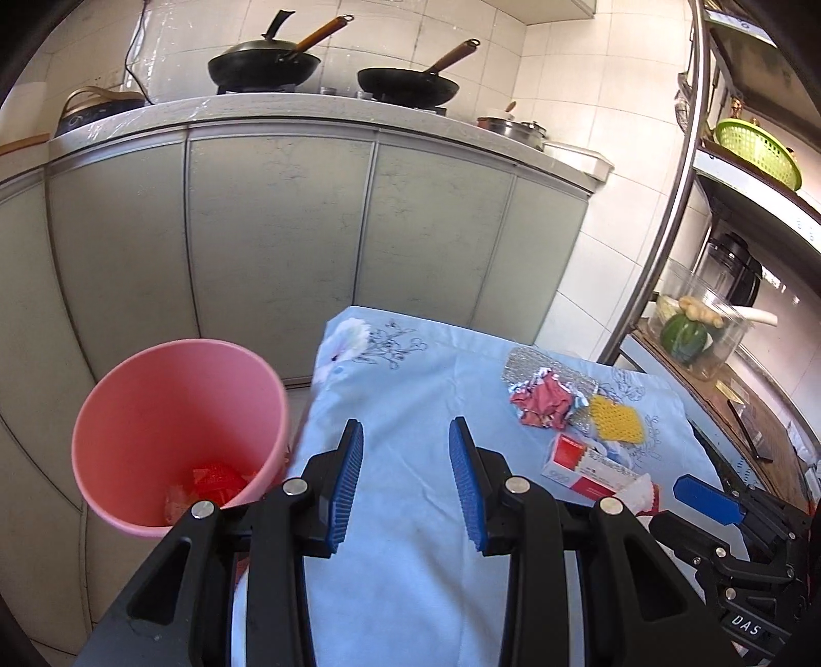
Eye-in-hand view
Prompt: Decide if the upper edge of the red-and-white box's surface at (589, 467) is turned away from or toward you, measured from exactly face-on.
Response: Away.

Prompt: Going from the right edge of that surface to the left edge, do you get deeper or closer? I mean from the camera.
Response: Closer.

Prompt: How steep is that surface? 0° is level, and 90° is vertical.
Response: 3 deg.

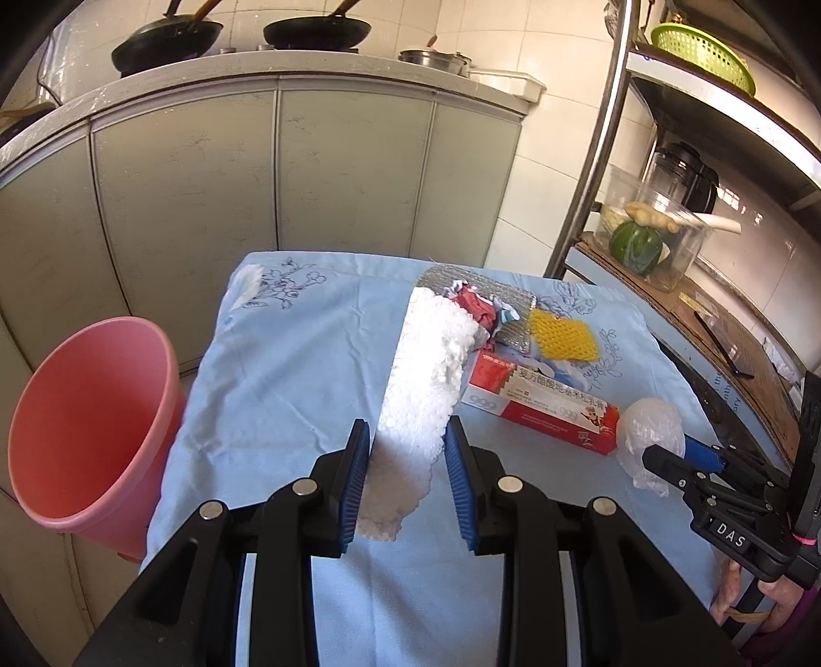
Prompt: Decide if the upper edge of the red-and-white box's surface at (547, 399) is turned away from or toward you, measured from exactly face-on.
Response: Away.

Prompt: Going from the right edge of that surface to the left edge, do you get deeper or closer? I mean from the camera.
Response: Closer.

